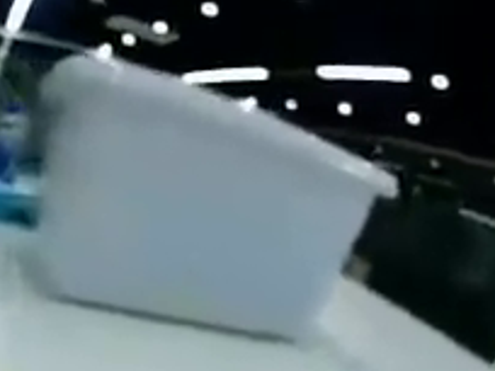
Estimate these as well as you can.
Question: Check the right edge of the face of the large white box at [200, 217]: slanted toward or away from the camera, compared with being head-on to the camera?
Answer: away

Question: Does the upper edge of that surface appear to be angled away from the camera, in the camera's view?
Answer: no

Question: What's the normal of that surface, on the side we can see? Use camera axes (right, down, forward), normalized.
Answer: [0.40, 0.29, -0.87]

